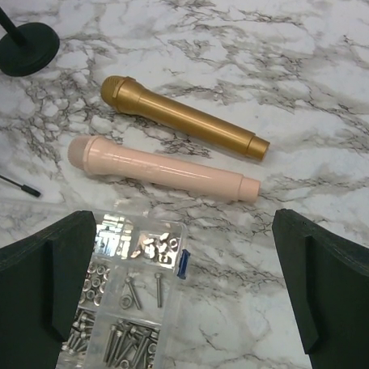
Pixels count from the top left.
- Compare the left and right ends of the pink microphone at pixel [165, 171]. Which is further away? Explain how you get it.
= Ends: left [68, 148]; right [258, 192]
Axis, right to left (right, down, forward): [-0.95, -0.23, 0.21]
Result: left
